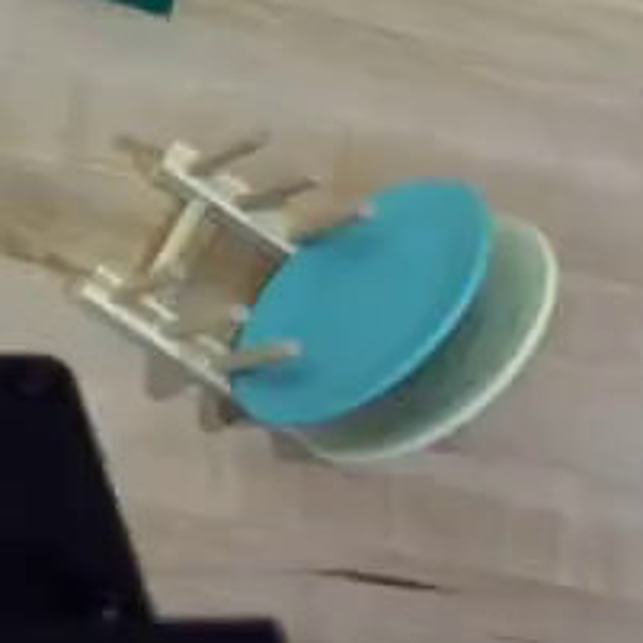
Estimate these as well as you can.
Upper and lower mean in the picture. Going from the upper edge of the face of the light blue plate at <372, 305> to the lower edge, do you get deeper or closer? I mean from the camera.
closer

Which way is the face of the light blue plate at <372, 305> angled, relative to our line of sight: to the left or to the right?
left

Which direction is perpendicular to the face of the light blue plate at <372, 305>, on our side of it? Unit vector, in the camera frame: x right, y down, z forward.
(-0.67, -0.57, -0.47)

